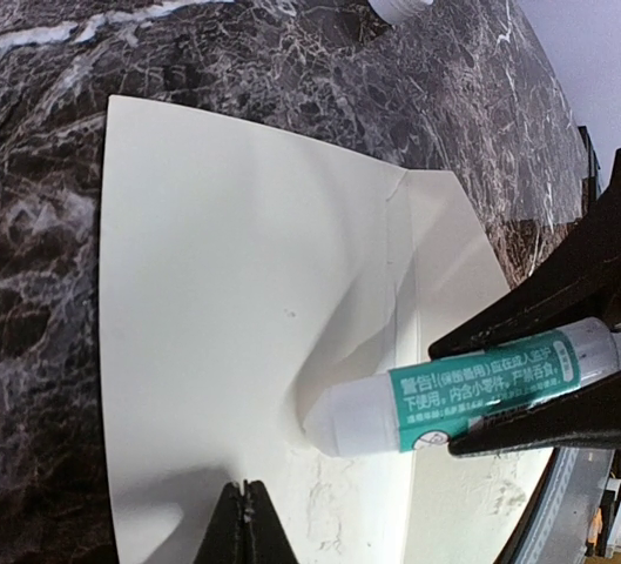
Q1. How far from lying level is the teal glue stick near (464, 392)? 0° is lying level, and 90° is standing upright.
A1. 49°

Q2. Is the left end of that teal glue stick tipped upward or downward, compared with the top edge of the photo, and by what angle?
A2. down by 18°

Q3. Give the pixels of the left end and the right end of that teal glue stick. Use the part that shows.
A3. (304, 432) and (619, 332)

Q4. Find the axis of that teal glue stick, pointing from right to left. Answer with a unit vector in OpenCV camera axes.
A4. x=-0.94, y=0.30, z=0.17

